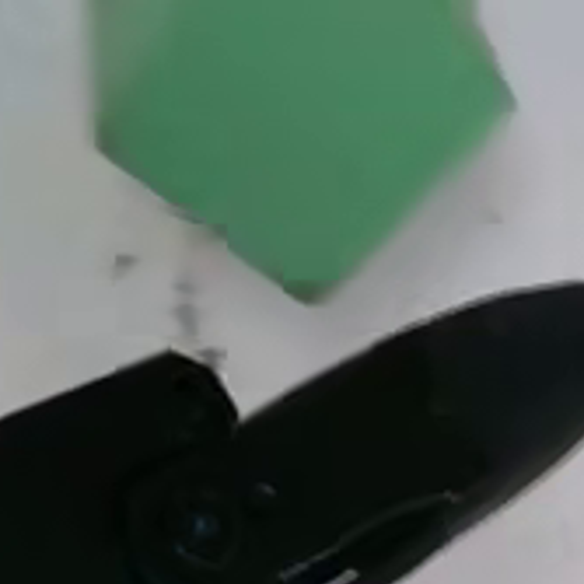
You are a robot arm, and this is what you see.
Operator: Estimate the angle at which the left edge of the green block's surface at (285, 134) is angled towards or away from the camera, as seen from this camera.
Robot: 6 degrees towards.
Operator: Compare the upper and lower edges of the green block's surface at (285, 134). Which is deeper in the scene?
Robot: Lower.
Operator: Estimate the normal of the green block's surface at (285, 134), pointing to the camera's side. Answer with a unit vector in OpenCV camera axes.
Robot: (0.09, 0.56, -0.83)
